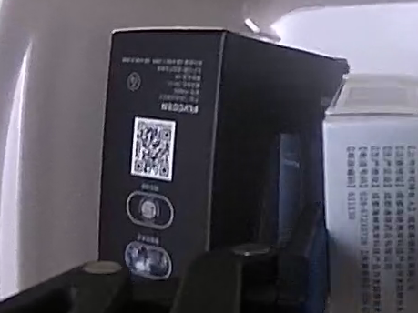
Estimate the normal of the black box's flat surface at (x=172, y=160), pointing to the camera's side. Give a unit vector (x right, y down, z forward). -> [-0.56, -0.01, -0.83]
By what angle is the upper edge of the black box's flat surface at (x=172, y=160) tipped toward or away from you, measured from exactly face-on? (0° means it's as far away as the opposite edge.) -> 0 degrees.
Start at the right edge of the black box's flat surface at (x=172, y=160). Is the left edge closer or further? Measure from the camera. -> Further.
